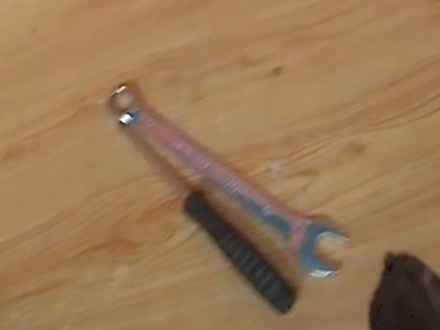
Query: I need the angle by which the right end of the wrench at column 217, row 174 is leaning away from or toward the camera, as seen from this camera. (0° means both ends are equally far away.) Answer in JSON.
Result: {"direction": "toward", "degrees": 23}
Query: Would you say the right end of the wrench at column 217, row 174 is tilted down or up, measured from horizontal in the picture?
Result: Down.
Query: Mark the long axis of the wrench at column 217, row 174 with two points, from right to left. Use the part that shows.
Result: column 341, row 264 and column 109, row 97
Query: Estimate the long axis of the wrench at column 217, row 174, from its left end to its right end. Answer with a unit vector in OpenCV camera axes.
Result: x=0.79, y=0.49, z=-0.38
